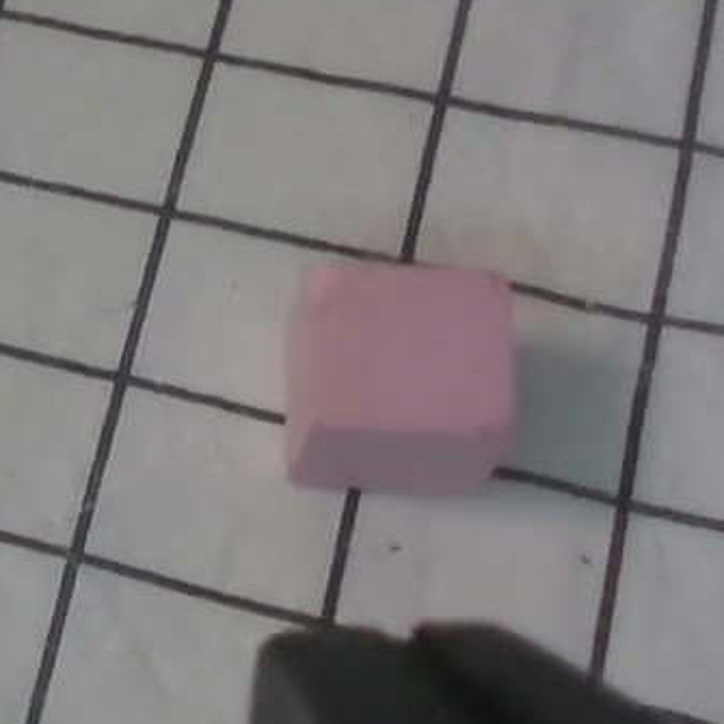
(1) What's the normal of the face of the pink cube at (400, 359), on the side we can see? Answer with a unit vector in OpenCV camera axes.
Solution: x=0.14, y=-0.35, z=-0.92
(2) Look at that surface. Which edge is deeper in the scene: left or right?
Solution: right
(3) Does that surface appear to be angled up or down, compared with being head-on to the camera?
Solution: up
